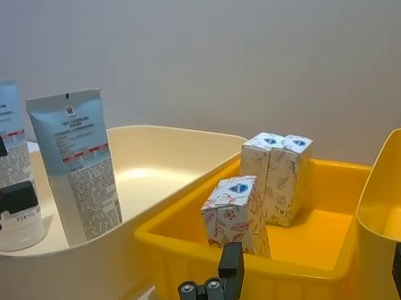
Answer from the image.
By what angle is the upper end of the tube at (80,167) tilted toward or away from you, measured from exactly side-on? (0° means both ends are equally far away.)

7° toward

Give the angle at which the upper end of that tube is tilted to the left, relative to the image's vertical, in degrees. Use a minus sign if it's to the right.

13

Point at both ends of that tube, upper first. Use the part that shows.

(63,91) and (97,239)

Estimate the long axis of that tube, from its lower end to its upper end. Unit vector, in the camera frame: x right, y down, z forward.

(-0.14, -0.98, -0.11)

